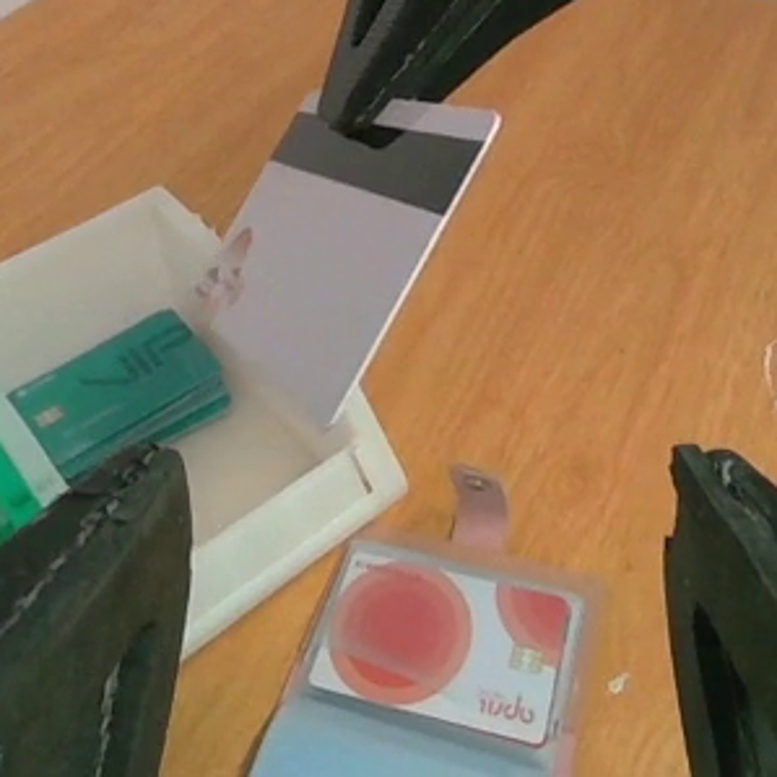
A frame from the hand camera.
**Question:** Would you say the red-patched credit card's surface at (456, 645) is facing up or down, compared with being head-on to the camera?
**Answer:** Up.

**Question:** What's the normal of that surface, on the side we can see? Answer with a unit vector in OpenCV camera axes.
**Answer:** x=-0.07, y=-0.67, z=-0.74

